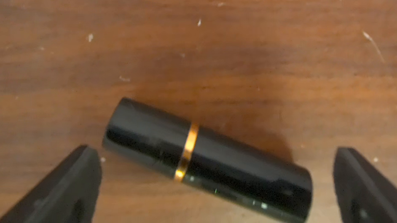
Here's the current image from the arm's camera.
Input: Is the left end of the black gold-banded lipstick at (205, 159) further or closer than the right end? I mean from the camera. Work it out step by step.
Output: Ends: left (111, 118); right (310, 204)
Axis, right to left (right, down, forward): [-0.93, -0.36, -0.08]
Result: Closer
